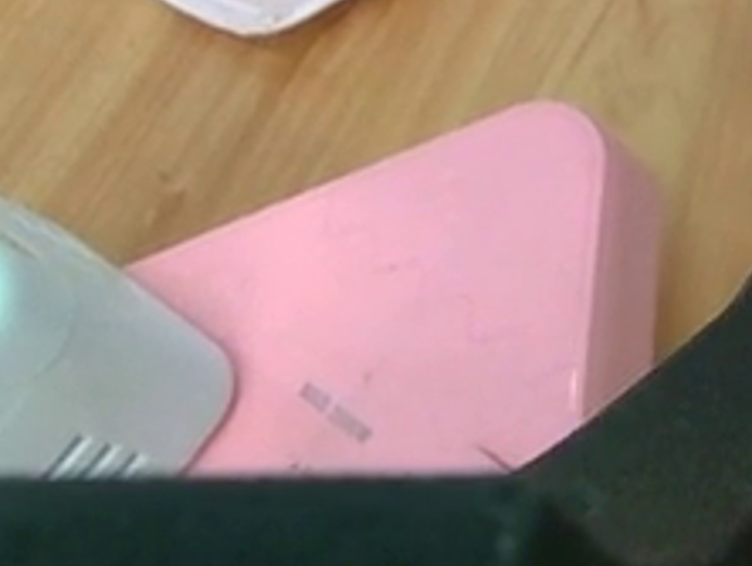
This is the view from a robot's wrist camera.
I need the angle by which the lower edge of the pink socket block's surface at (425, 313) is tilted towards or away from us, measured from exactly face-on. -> Towards by 19 degrees
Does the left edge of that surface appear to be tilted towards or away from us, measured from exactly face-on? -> Away
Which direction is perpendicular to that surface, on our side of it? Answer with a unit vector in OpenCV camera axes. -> (-0.44, -0.32, -0.84)
